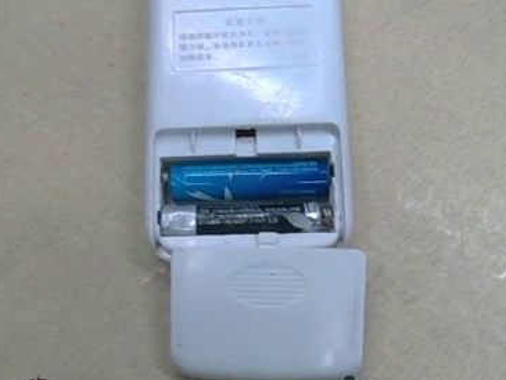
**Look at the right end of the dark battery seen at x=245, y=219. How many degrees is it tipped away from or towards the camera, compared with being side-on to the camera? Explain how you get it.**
Ends: right x=333, y=218; left x=159, y=220
Axis, left to right (right, down, forward): [1.00, -0.01, -0.01]
Result: Towards the camera by 2°.

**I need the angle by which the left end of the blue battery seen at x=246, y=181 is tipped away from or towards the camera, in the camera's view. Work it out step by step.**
Ends: left x=164, y=183; right x=330, y=179
Axis, right to left (right, down, forward): [-1.00, 0.02, -0.01]
Result: 0°.

